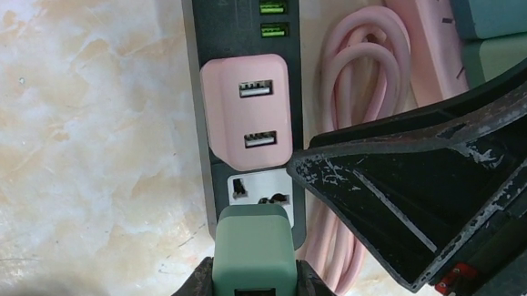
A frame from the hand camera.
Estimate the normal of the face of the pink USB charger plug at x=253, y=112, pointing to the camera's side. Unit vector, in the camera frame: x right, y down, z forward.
[0.27, 0.16, -0.95]

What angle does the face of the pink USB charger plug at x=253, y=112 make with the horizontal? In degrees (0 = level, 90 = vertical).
1 degree

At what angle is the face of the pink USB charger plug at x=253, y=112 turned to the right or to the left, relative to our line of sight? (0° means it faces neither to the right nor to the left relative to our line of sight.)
Right by 14 degrees

